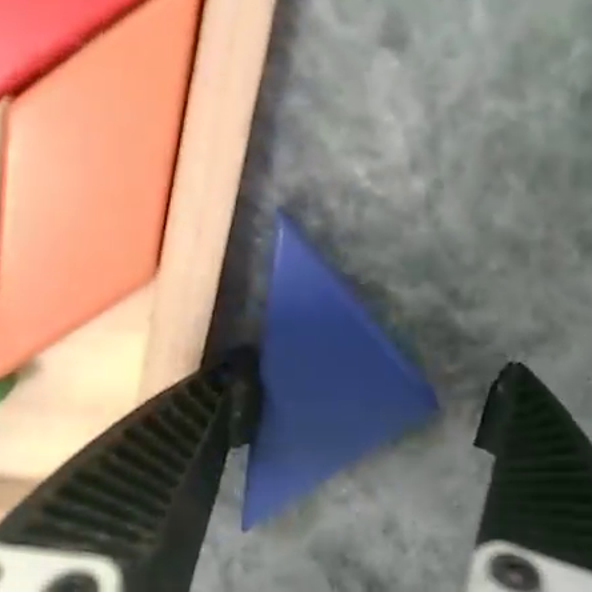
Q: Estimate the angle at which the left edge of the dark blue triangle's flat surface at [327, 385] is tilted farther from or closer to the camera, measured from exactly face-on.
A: 0 degrees.
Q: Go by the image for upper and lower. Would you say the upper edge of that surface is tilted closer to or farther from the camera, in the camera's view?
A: Closer to the camera.
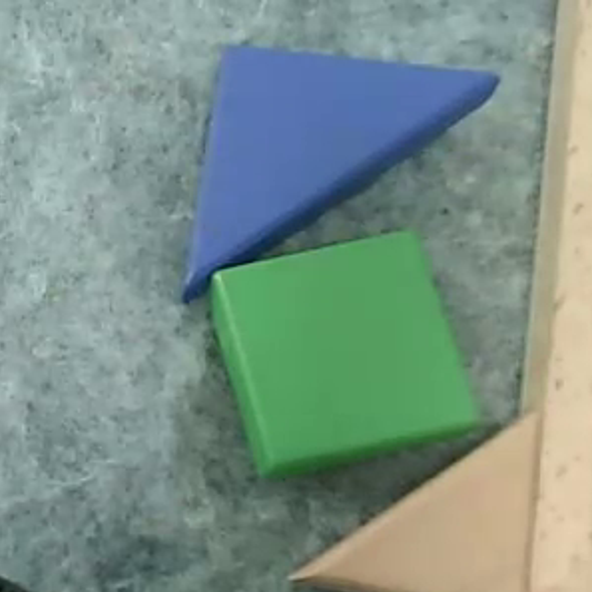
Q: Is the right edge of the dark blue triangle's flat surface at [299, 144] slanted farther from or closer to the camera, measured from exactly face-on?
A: Farther from the camera.
